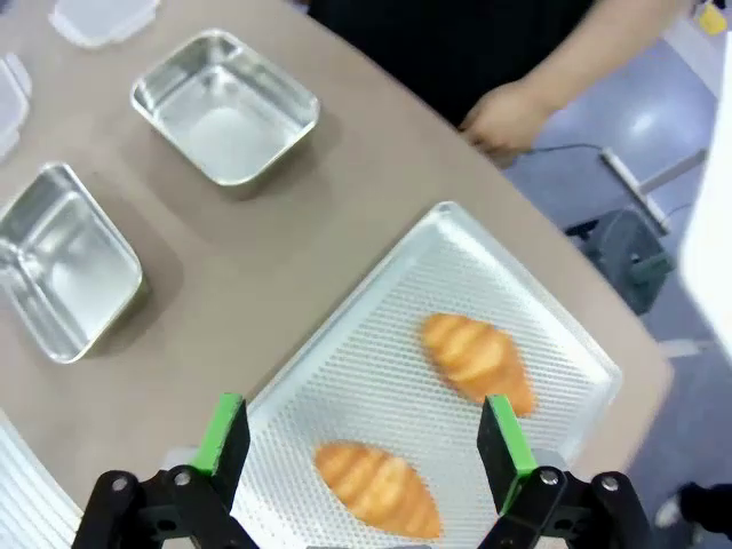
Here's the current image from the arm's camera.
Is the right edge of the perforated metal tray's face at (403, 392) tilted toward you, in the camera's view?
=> no
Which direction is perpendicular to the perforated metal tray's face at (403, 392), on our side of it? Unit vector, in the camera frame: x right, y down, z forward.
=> (0.16, -0.21, -0.96)
